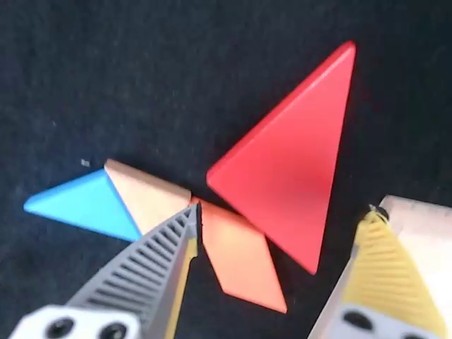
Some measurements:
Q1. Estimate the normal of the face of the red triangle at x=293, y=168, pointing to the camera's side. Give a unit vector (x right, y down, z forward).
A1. (0.01, 0.44, -0.90)

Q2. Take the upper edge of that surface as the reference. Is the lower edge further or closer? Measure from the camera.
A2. further

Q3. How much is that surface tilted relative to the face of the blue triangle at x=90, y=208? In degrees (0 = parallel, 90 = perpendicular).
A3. 1°

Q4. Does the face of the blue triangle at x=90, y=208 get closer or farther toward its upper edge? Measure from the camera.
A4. closer

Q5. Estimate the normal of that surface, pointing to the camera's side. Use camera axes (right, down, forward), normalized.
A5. (0.00, 0.44, -0.90)

